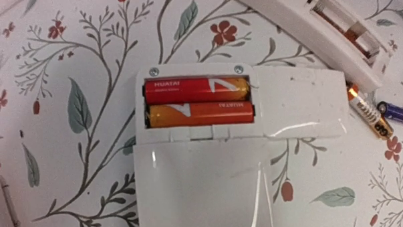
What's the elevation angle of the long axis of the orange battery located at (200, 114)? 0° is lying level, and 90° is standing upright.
4°.
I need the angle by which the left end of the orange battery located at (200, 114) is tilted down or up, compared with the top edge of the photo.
3° down.
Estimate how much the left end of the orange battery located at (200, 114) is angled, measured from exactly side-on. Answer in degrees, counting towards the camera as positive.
7
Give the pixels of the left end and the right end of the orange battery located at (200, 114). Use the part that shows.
(147, 117) and (253, 112)
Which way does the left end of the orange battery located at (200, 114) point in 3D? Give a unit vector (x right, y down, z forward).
x=-0.99, y=0.04, z=-0.12
